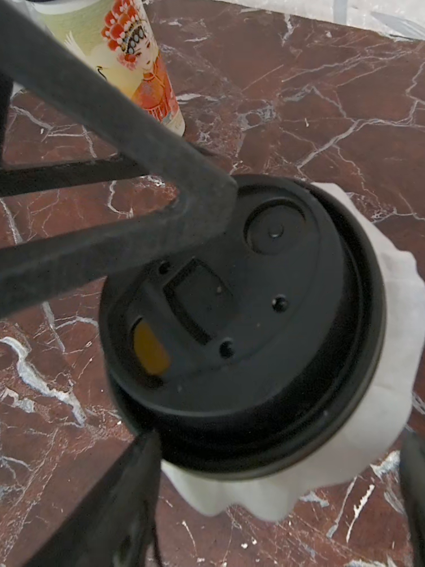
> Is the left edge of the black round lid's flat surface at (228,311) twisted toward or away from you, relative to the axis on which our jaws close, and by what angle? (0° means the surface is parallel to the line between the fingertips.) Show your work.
Normal (right, down, forward): x=-0.41, y=-0.42, z=-0.81
Line between the fingertips: x=0.99, y=0.02, z=-0.17
Result: 16 deg away from me
